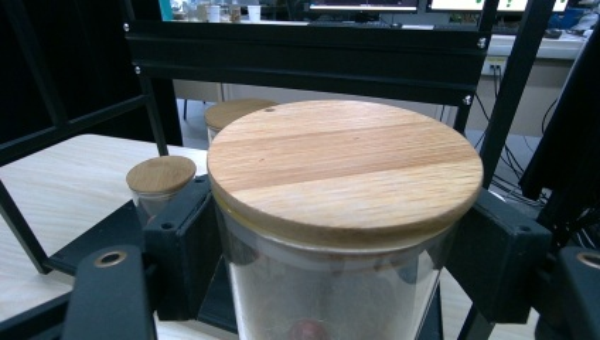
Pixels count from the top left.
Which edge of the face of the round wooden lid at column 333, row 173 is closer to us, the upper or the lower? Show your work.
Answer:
Normal (right, down, forward): x=0.01, y=-0.84, z=-0.54
Result: Lower.
